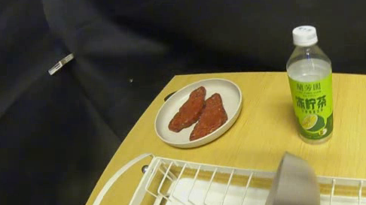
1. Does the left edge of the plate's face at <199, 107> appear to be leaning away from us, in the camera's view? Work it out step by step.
Normal (right, down, forward): x=-0.43, y=-0.72, z=-0.55
Result: yes
